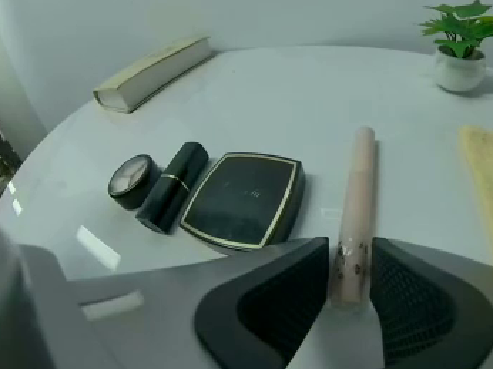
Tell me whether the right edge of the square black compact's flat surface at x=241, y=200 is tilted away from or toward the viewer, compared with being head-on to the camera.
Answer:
toward
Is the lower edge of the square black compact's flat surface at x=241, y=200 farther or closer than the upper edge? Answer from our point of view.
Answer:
closer
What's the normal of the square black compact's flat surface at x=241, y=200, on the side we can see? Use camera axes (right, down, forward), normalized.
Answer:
(-0.38, -0.60, -0.70)
